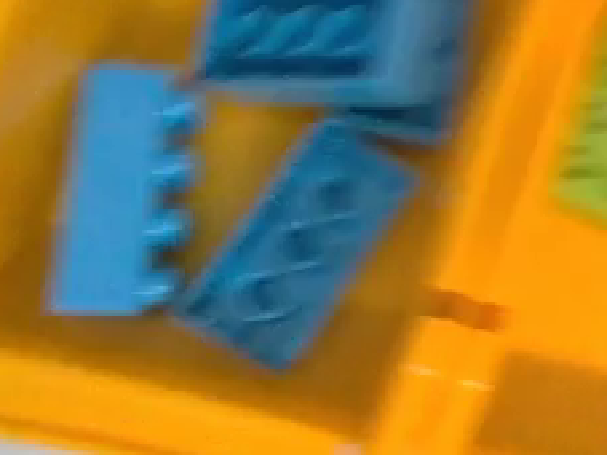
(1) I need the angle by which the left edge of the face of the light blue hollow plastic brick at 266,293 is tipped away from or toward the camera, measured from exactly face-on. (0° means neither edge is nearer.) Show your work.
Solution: Normal (right, down, forward): x=-0.10, y=-0.06, z=-0.99
Result: Away by 8°.
